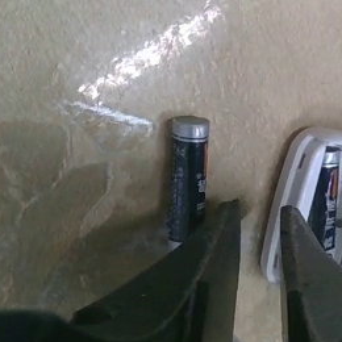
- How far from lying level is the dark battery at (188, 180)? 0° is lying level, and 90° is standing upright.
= 2°
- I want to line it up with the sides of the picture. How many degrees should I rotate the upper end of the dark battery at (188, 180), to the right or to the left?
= turn it 4° left
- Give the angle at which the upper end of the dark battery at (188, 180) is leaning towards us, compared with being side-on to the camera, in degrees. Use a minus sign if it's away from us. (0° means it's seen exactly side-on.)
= 22
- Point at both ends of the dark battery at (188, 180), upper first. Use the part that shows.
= (192, 117) and (184, 245)
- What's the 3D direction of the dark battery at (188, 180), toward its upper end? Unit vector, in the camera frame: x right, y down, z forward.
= [0.05, -0.93, -0.36]
